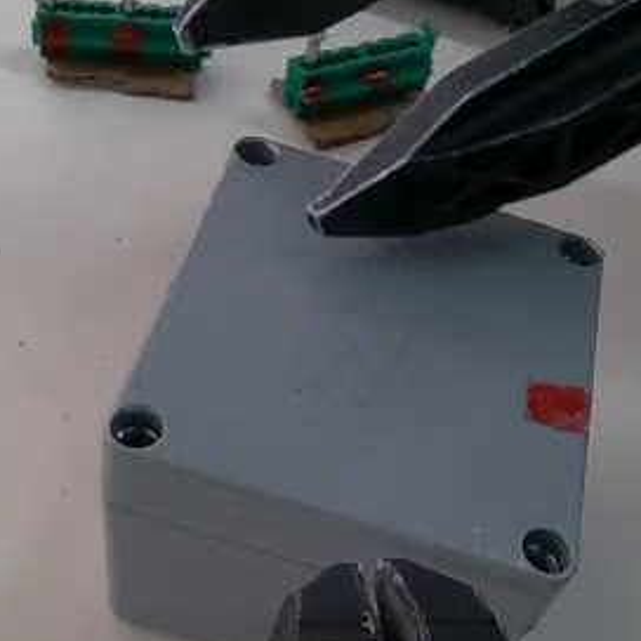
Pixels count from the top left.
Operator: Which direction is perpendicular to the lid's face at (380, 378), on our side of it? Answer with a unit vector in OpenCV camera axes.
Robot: (0.17, -0.66, -0.73)
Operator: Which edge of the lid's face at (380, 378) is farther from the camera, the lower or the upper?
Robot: upper
